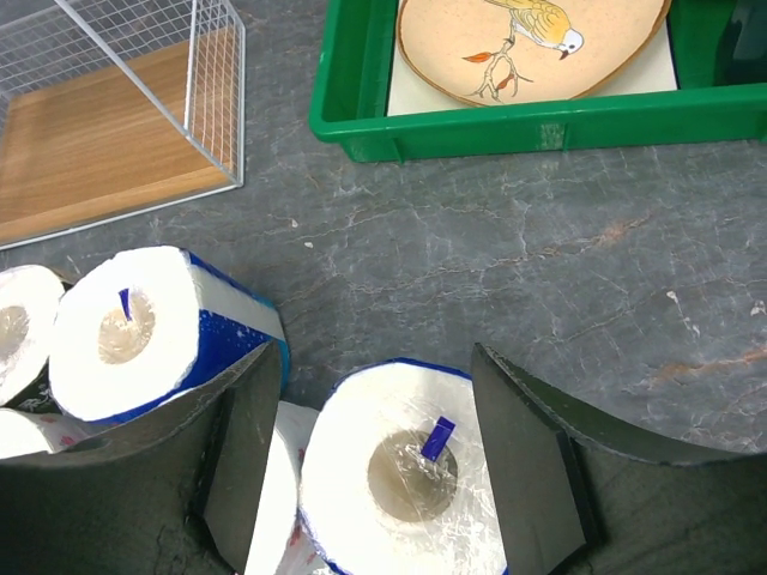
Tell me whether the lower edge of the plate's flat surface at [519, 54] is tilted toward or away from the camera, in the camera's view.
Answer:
toward the camera
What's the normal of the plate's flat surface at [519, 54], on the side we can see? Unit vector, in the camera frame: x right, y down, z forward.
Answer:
(-0.25, -0.32, -0.91)
